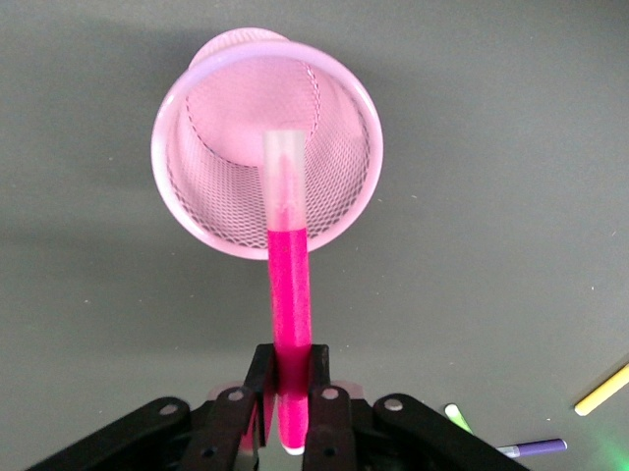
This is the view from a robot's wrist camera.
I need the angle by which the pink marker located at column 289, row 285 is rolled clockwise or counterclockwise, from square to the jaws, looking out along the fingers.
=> 1 degree counterclockwise
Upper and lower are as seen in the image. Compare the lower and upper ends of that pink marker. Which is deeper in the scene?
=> the lower end
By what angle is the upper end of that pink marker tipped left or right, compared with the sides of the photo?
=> 3 degrees left
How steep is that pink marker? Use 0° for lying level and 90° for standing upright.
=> 25 degrees
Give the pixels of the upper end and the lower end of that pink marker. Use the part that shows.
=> column 282, row 130 and column 298, row 454
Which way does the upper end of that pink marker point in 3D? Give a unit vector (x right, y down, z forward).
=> x=-0.04, y=-0.99, z=-0.14
